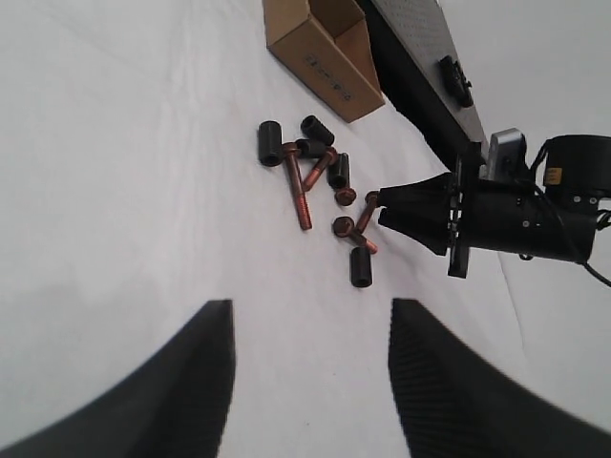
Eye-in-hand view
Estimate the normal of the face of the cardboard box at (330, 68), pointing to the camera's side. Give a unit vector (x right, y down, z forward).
[0.11, 0.87, -0.48]
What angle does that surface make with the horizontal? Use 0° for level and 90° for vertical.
88 degrees.
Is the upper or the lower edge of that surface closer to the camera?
Upper.
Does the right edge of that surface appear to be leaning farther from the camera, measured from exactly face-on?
Yes.
